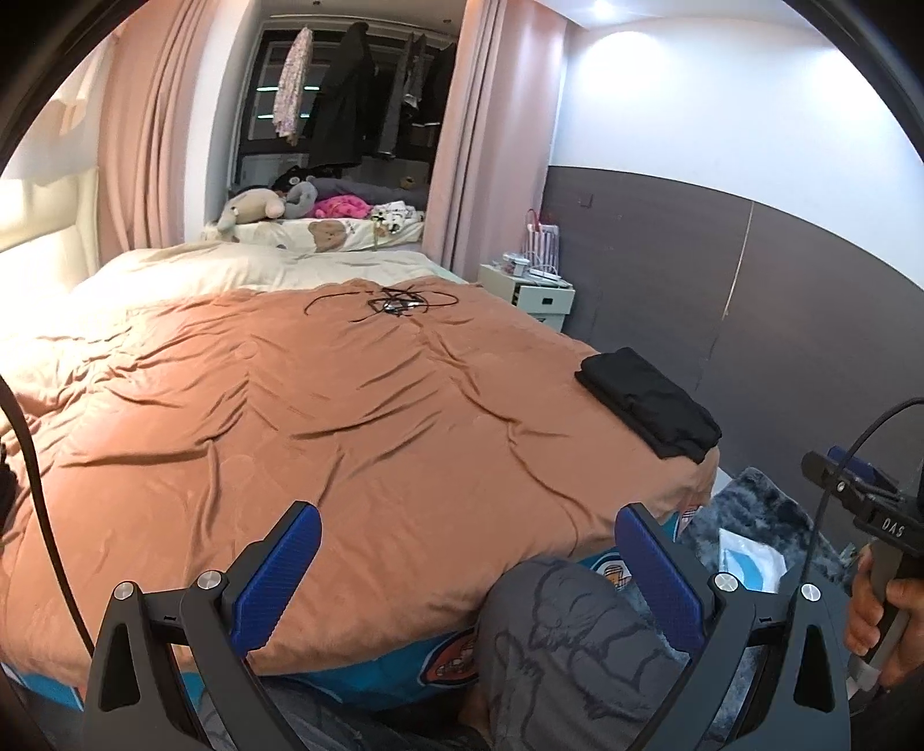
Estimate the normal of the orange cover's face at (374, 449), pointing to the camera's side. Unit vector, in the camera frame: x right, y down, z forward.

(0.15, -0.87, -0.47)

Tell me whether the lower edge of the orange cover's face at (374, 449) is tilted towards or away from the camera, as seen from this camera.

Towards the camera.

